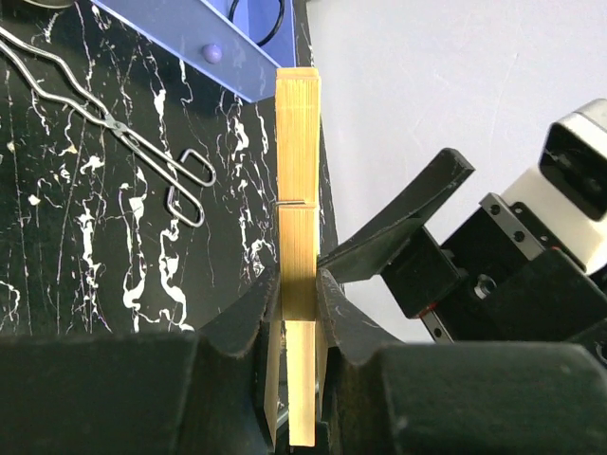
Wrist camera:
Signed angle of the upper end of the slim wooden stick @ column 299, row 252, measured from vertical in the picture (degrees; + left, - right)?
0
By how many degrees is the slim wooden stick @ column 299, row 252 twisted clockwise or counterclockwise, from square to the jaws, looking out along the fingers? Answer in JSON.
{"direction": "counterclockwise", "degrees": 1}
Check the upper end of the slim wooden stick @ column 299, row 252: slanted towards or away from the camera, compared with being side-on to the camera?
towards
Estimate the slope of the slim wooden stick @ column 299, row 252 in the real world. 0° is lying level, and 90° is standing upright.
21°
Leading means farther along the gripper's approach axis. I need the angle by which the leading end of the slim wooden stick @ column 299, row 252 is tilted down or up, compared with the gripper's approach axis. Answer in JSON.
{"direction": "up", "degrees": 71}
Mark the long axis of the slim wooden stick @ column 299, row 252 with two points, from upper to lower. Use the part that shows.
column 299, row 68 and column 300, row 446
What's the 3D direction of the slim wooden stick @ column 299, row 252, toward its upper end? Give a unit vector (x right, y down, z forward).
x=0.00, y=-0.86, z=-0.51
